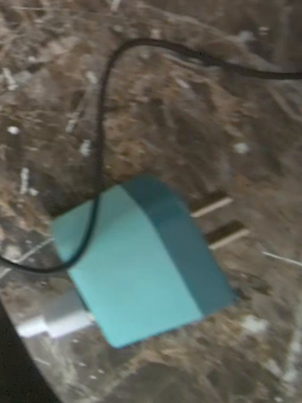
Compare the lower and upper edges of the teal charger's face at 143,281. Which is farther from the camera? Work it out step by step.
Normal (right, down, forward): (0.34, 0.37, -0.86)
Result: The lower edge
